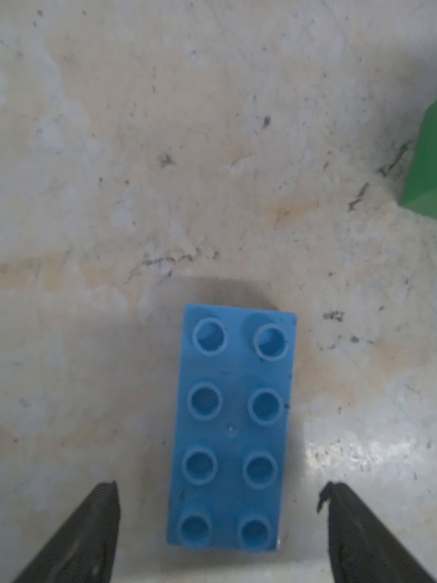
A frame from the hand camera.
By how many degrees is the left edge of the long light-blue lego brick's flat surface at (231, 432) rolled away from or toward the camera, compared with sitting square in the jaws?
0°.
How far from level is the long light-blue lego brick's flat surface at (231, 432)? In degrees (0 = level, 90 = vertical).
2°.
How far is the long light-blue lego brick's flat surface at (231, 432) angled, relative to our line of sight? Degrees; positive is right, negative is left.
4
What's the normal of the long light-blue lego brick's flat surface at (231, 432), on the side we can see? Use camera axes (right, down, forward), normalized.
(0.02, -0.02, -1.00)
